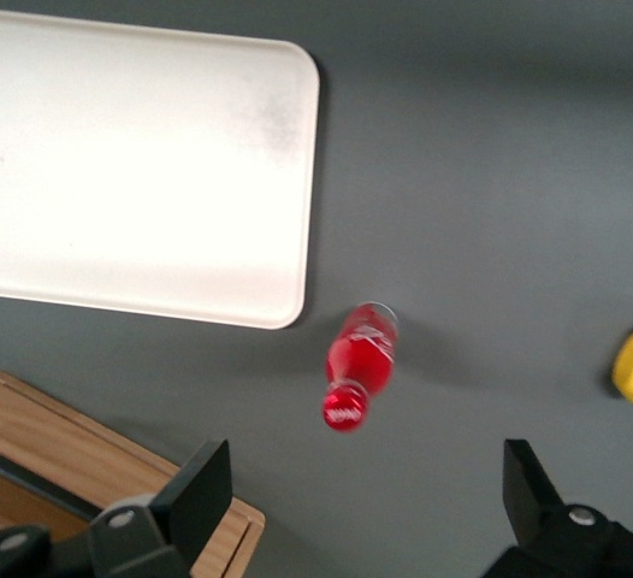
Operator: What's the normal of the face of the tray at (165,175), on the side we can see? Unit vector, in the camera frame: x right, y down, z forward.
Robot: x=-0.19, y=0.21, z=-0.96
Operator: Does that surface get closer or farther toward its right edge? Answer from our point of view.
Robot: closer
